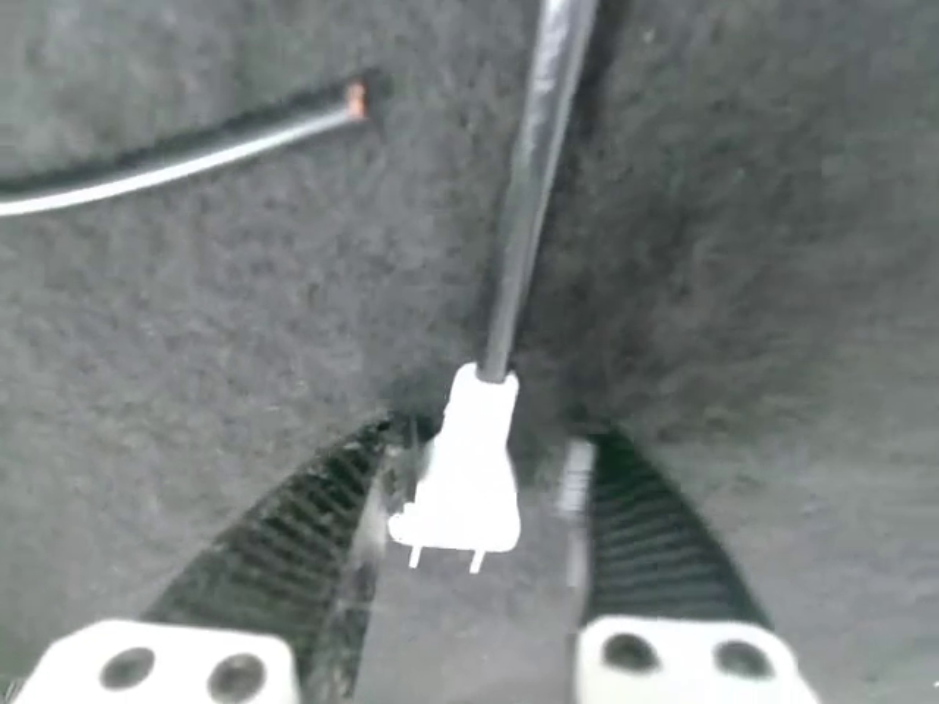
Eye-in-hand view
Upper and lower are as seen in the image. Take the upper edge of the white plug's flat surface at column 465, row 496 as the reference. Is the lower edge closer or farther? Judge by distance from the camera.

farther

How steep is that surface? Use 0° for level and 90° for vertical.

18 deg

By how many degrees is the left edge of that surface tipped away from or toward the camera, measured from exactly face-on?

away by 8 deg

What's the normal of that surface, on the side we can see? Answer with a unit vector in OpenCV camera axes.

x=-0.10, y=0.47, z=-0.88

